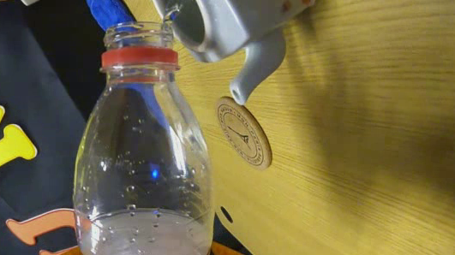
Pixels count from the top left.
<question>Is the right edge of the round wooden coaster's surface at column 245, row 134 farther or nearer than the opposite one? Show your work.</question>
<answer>Normal (right, down, forward): x=-0.80, y=0.49, z=-0.34
Result: nearer</answer>
